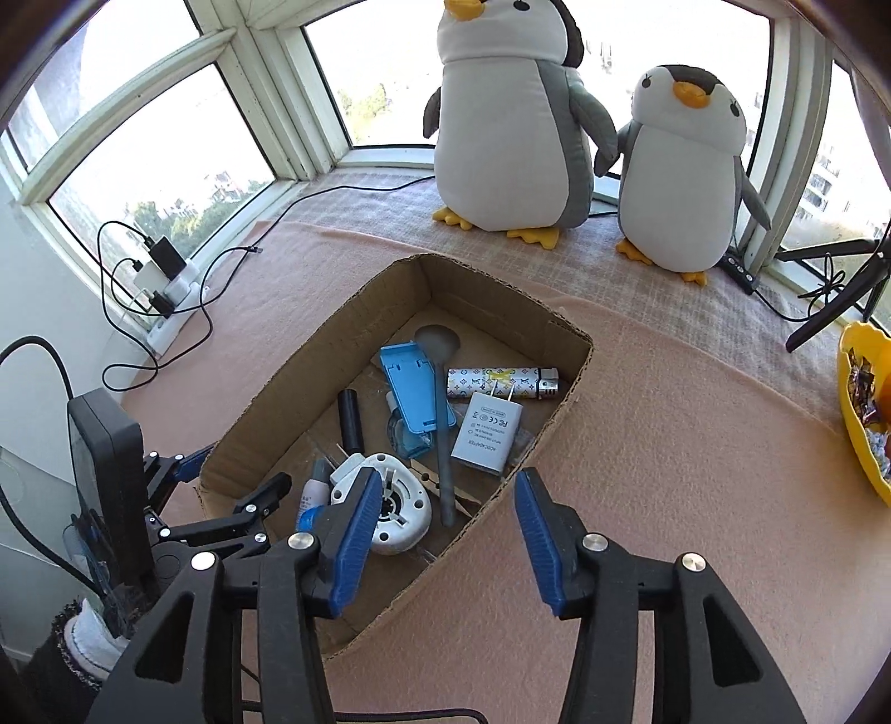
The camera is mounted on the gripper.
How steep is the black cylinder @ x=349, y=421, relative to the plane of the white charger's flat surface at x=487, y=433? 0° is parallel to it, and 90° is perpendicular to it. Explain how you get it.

Ends: lower x=353, y=454; upper x=346, y=388
Axis, upper to lower (right, down, forward): x=0.22, y=0.83, z=-0.51
Other normal: x=-0.17, y=-0.45, z=-0.87
Result: 2°

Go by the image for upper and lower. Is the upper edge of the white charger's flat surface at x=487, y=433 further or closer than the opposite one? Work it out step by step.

Normal (right, down, forward): x=-0.17, y=-0.45, z=-0.87
Result: Further

